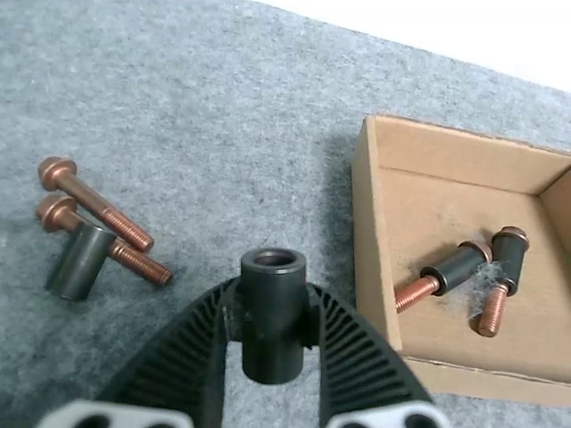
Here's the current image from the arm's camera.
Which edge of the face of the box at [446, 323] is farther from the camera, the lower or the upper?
Upper
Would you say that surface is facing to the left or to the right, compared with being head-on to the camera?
Right
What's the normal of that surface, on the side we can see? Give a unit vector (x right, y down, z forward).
x=0.19, y=-0.61, z=-0.77
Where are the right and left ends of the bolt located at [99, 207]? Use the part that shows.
[150, 247] and [42, 161]
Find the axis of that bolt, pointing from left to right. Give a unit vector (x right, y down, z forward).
x=0.79, y=0.58, z=-0.20
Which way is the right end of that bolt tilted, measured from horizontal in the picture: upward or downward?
Down
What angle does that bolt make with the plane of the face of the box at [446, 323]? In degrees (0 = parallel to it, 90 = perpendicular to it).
3 degrees
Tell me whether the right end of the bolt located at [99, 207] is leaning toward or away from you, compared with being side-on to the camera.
Toward
